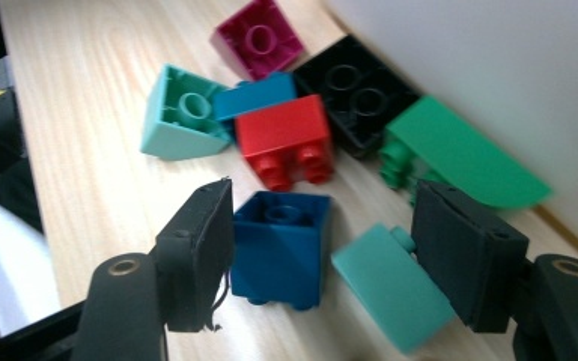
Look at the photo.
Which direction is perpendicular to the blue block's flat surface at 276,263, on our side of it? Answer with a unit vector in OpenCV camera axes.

(-0.22, 0.19, -0.96)

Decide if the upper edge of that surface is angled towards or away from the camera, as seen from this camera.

Towards the camera.

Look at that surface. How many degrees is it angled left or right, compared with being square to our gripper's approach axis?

Left by 12 deg.

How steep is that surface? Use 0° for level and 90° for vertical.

33 deg.

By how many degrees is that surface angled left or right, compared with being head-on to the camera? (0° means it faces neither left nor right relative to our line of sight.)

Left by 17 deg.

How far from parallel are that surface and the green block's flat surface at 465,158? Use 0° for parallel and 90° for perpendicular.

33 deg.

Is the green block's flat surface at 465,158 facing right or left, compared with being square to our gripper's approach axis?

Left.

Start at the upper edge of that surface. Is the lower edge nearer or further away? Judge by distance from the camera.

Nearer.

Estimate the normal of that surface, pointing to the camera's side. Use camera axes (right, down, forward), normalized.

(-0.19, -0.38, -0.90)

